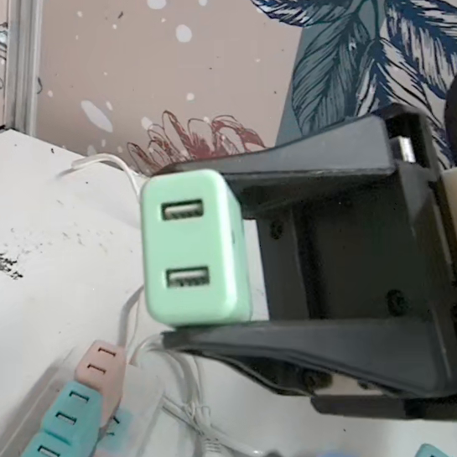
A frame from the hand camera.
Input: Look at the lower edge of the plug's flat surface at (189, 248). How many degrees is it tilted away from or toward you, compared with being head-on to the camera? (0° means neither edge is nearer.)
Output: 6 degrees toward.
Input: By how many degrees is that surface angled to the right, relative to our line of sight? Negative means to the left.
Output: -10
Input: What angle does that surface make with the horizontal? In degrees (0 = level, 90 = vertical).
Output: 56 degrees.
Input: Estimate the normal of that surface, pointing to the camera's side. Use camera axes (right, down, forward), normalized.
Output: x=-0.10, y=-0.13, z=-0.99
